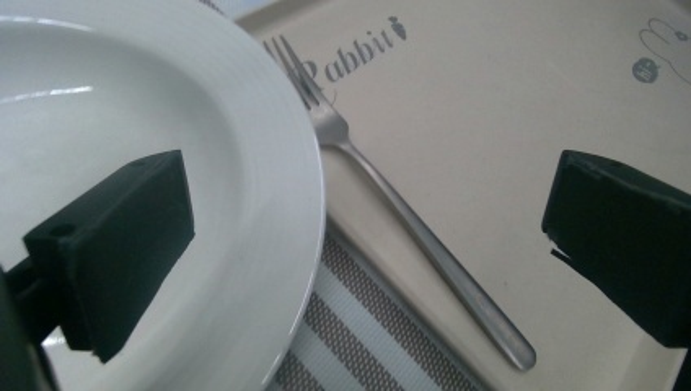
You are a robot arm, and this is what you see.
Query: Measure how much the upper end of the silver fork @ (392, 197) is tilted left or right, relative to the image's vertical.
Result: left by 39 deg
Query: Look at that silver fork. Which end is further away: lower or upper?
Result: upper
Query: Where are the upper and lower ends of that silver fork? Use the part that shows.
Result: (265, 42) and (530, 368)
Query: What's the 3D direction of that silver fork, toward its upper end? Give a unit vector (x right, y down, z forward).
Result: x=-0.60, y=-0.77, z=0.23
